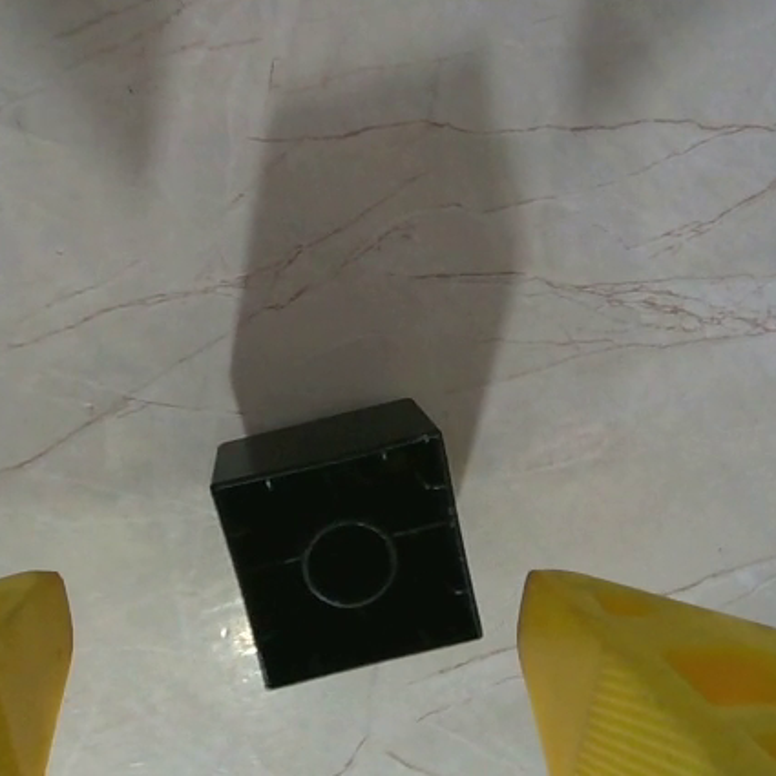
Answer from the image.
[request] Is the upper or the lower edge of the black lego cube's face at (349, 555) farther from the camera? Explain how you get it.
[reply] Normal (right, down, forward): (0.18, 0.23, -0.96)
Result: Lower.
